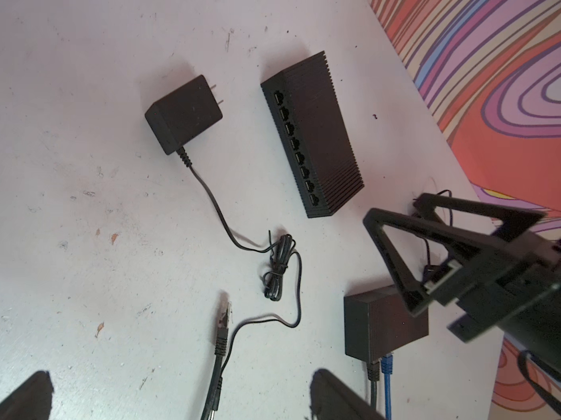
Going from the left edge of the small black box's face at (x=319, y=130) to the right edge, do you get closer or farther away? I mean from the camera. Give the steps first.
Normal (right, down, forward): x=0.72, y=-0.06, z=-0.69
Result: Farther away.
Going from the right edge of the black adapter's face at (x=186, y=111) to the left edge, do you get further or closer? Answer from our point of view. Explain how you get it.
Normal (right, down, forward): x=0.72, y=-0.05, z=-0.69
Result: Closer.
